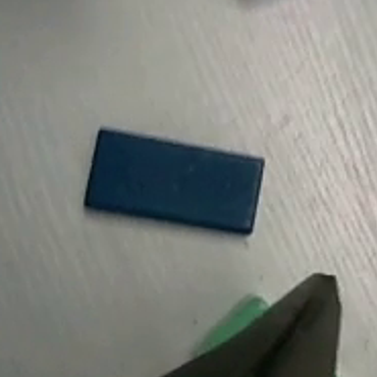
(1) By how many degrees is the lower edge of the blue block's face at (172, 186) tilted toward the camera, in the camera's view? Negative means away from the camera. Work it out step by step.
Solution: Normal (right, down, forward): [-0.03, -0.09, -1.00]
Result: 6
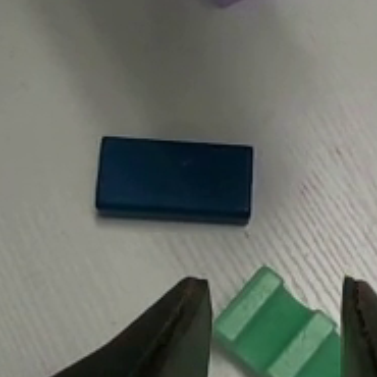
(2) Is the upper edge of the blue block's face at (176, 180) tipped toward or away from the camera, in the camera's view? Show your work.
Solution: Normal (right, down, forward): [-0.02, -0.29, -0.96]
Result: away
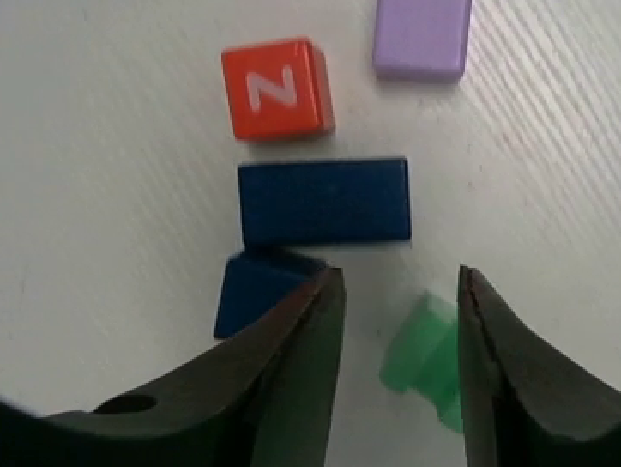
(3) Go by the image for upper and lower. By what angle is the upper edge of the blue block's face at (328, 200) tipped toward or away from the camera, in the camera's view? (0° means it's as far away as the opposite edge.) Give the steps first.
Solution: Normal (right, down, forward): [-0.18, 0.12, -0.98]
Result: toward by 4°
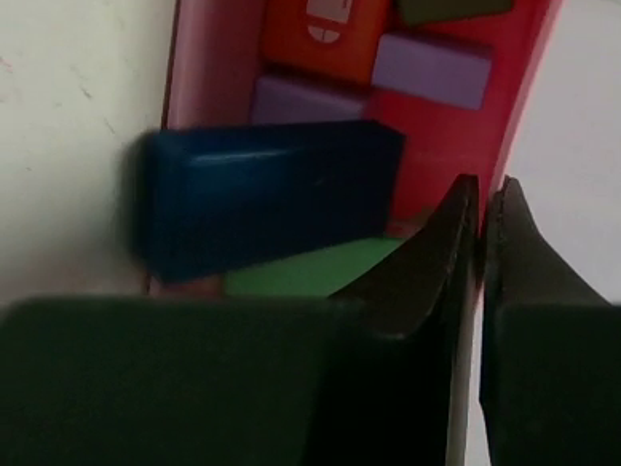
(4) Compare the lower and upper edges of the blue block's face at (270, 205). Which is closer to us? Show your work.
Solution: Normal (right, down, forward): [0.48, 0.48, -0.73]
Result: upper
